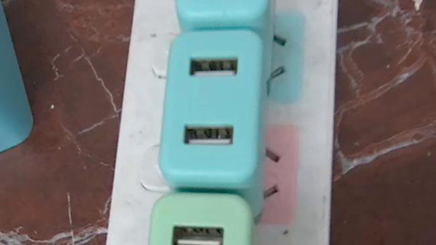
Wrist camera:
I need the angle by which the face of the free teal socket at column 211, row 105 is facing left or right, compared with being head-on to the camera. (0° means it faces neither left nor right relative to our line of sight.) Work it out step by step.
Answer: Normal (right, down, forward): (-0.10, -0.45, -0.89)
Result: left by 7°
